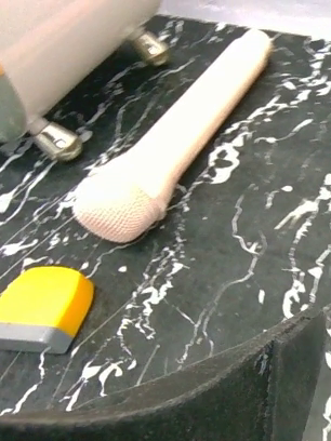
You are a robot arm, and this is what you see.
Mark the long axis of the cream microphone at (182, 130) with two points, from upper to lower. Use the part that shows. (267, 35) and (92, 233)
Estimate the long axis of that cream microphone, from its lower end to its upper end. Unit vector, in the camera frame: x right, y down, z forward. [0.49, -0.74, 0.46]
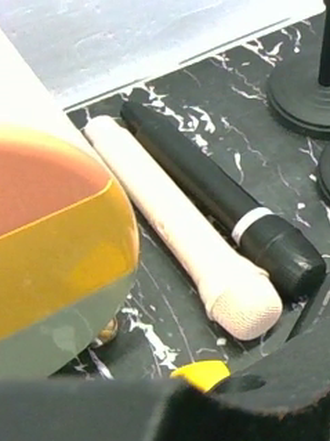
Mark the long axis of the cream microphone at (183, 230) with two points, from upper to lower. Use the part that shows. (94, 118) and (265, 332)
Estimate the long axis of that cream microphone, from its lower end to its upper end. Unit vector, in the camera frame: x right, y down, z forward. [-0.46, -0.64, 0.61]
